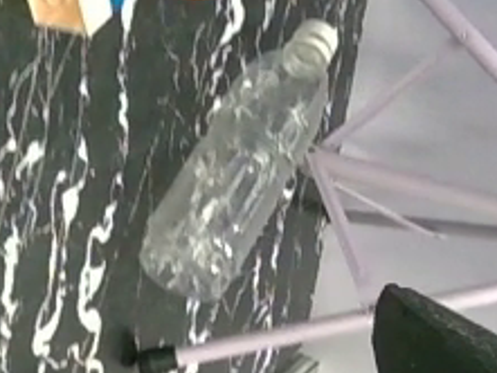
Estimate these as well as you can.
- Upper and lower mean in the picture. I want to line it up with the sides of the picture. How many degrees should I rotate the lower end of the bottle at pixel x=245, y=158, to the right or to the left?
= turn it right by 30°
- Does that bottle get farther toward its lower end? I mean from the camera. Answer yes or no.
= no
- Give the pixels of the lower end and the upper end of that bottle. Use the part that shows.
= x=168, y=289 and x=324, y=21
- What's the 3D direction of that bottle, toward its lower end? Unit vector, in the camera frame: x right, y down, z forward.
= [-0.42, 0.75, -0.50]
